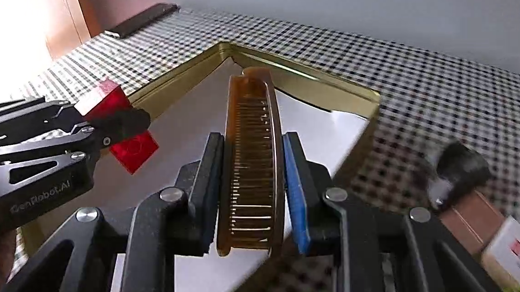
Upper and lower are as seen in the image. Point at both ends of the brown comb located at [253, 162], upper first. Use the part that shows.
[252, 67] and [253, 256]
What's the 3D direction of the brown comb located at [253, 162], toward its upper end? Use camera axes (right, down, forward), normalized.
[-0.02, -0.85, 0.53]
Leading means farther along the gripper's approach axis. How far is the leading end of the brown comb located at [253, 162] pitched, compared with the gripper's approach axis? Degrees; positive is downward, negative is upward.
-27
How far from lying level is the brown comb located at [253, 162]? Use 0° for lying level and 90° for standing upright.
9 deg.
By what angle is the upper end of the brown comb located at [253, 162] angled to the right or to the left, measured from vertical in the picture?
0 deg.
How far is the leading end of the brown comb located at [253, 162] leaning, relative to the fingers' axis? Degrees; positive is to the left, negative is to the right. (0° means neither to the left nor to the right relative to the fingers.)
0
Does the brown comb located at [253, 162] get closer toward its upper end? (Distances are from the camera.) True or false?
False.
